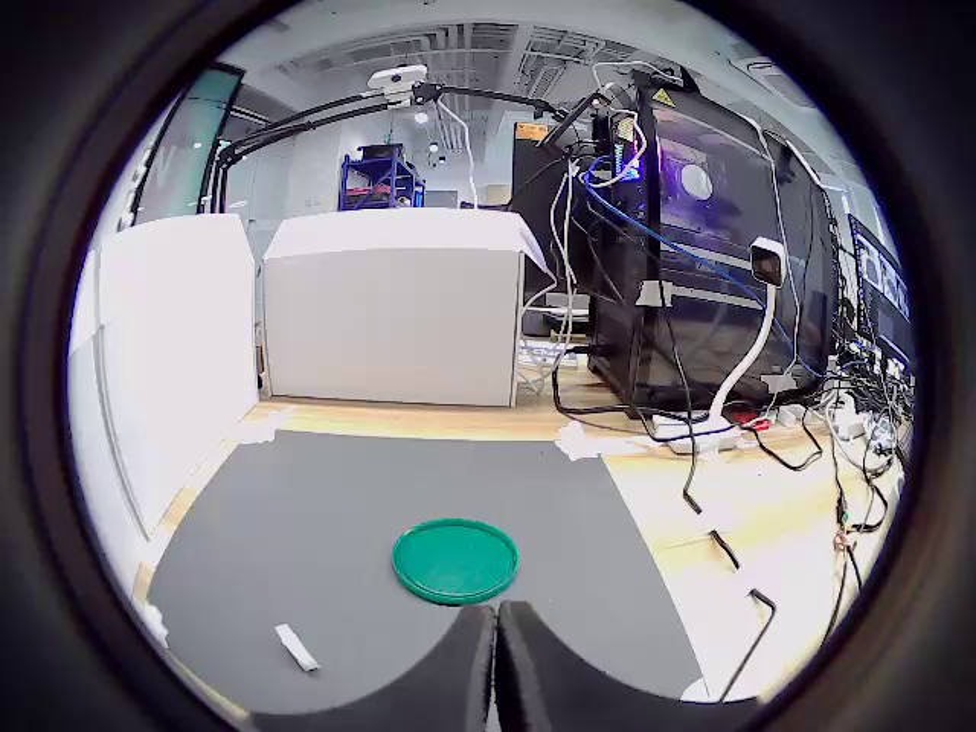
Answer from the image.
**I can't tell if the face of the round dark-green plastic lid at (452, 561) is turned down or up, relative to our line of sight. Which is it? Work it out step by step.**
Normal (right, down, forward): x=0.03, y=-0.95, z=-0.30
Result: Up

